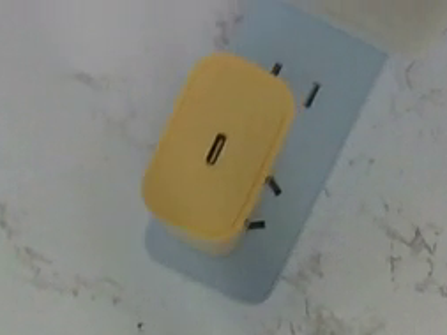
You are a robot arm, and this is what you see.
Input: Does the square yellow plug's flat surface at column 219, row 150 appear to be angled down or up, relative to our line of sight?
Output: Up.
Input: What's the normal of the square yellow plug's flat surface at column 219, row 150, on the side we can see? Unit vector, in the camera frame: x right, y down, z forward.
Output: [-0.02, -0.20, -0.98]
